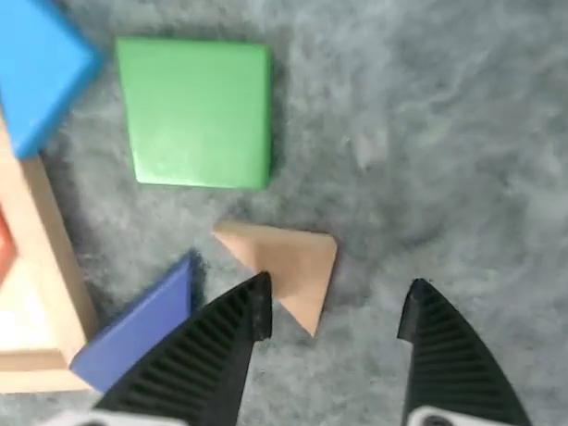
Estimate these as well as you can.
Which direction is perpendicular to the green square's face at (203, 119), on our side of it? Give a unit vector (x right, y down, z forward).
x=-0.07, y=0.40, z=-0.92
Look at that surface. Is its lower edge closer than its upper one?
no
